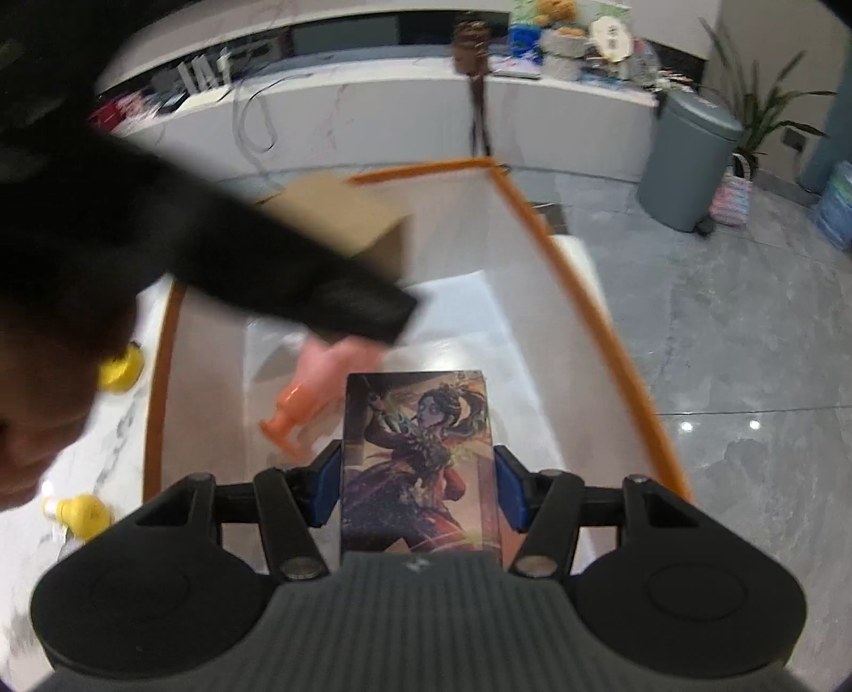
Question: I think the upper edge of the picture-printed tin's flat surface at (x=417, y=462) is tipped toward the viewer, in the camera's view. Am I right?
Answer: No

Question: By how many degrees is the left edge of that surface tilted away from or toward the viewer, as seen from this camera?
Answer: 1° toward

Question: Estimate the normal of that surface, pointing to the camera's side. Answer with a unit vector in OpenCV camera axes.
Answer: x=0.03, y=-0.58, z=-0.82

